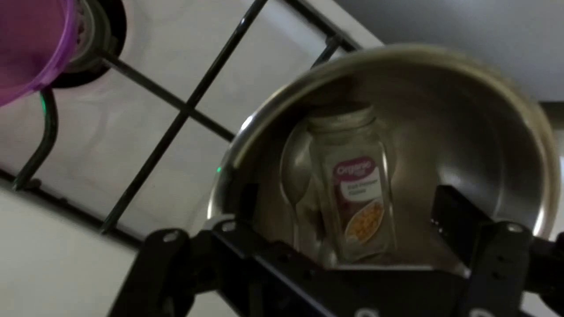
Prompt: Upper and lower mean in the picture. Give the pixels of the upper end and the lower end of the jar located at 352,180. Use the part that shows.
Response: 340,103 and 366,260

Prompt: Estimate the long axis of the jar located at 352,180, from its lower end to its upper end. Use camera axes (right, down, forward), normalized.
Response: (-0.20, -0.95, -0.22)

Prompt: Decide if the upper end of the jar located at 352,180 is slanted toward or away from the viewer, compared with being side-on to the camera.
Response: toward the viewer

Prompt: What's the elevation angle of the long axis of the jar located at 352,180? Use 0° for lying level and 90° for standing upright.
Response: 1°

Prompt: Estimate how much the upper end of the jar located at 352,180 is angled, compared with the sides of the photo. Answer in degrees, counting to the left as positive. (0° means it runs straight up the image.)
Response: 9

